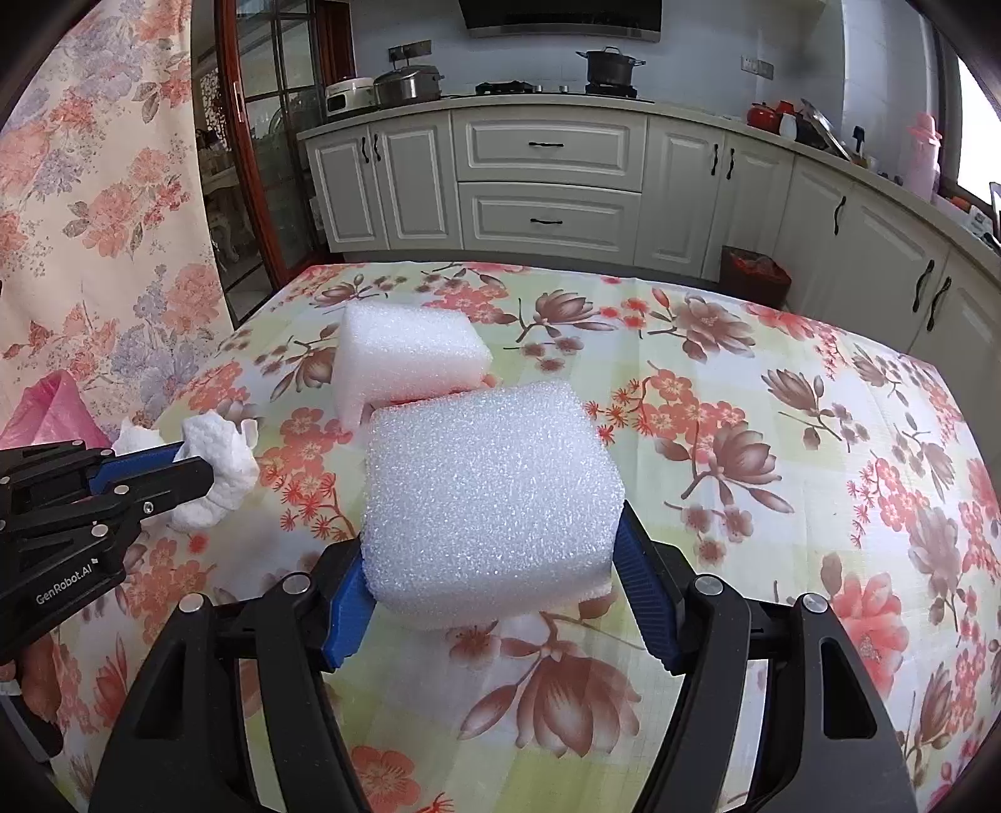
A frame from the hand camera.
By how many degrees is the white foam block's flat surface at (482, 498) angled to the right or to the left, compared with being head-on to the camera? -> 5° to the left.
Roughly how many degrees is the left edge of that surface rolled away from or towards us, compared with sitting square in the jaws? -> 2° away from us.
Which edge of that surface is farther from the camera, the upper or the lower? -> The upper edge.
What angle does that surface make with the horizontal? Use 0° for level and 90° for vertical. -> 3°.
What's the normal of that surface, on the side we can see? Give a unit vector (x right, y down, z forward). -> x=-0.04, y=-0.66, z=-0.75
